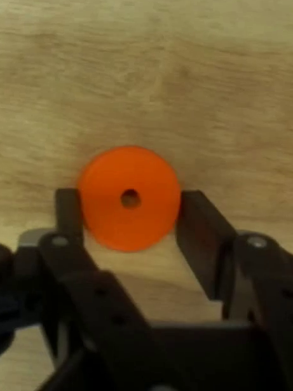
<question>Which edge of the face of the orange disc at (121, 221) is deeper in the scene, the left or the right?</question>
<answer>Right.</answer>
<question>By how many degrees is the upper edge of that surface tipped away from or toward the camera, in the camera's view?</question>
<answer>Toward by 8 deg.</answer>
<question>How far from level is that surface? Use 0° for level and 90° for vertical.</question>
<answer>4 deg.</answer>
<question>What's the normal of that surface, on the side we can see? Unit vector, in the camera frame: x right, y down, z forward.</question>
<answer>(0.22, 0.08, -0.97)</answer>
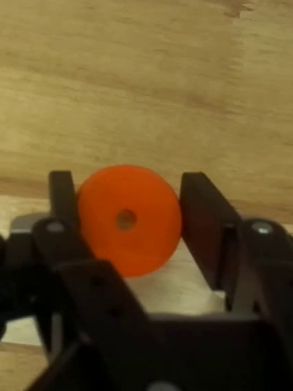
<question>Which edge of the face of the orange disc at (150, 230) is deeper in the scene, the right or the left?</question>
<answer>Right.</answer>
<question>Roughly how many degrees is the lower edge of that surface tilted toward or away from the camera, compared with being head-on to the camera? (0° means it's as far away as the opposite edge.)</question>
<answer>0 deg.</answer>
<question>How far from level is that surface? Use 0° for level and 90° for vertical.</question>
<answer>3 deg.</answer>
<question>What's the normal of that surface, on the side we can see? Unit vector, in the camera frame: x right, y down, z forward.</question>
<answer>(0.18, -0.07, -0.98)</answer>
